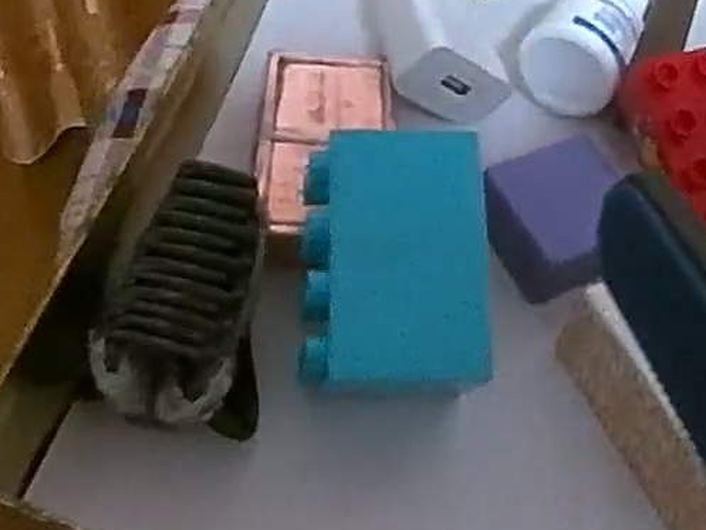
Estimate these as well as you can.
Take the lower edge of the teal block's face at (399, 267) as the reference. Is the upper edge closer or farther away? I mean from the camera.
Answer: Farther away.
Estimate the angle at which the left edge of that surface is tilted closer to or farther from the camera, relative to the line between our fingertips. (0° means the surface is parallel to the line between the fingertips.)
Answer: Farther by 1 deg.
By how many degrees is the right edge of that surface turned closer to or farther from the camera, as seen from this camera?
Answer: Farther by 10 deg.
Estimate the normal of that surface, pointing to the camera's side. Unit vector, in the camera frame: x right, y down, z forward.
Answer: (0.11, -0.32, -0.94)
